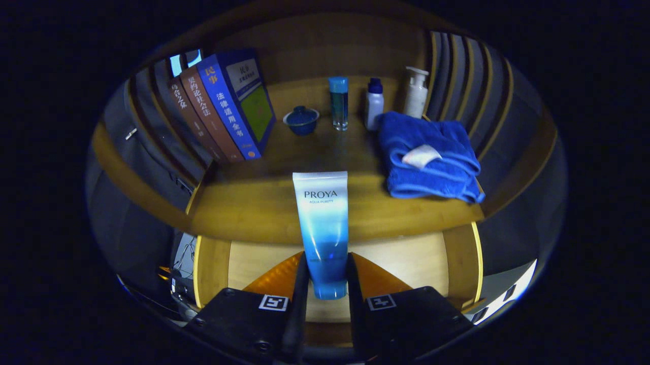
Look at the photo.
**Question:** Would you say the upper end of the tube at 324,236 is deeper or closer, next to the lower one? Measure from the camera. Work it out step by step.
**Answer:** Ends: upper 319,171; lower 330,300
Axis, lower to upper (right, down, forward): (-0.06, -0.99, -0.09)
Result: Closer.

